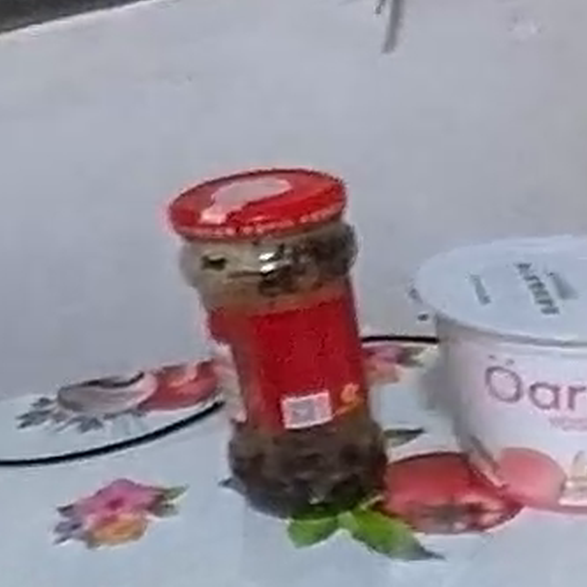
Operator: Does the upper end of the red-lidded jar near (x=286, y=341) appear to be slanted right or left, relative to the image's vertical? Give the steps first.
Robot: Ends: upper (x=247, y=171); lower (x=319, y=513)
Result: Left.
